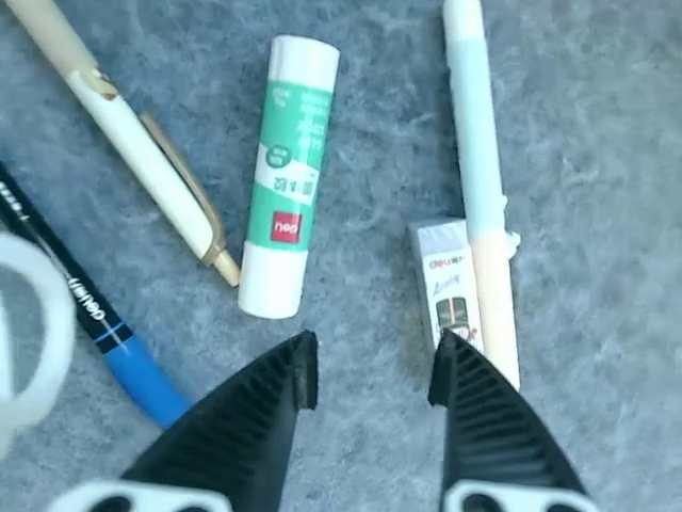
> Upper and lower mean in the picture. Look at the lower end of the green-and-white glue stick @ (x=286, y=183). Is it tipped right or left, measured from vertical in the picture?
Left
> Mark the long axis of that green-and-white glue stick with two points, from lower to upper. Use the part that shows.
(x=267, y=318) and (x=307, y=37)
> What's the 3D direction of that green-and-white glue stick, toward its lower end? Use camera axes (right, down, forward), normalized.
x=-0.17, y=0.96, z=0.22
